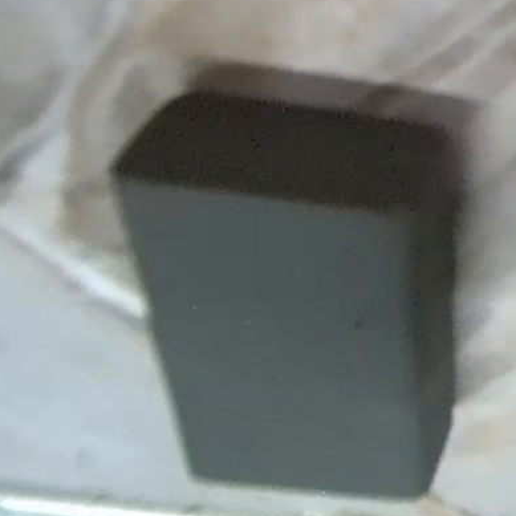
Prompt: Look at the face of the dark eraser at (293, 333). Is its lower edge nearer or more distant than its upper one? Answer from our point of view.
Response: More distant.

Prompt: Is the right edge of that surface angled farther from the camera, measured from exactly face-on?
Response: Nope.

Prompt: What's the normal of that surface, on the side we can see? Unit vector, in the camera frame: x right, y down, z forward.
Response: (-0.39, 0.75, -0.53)

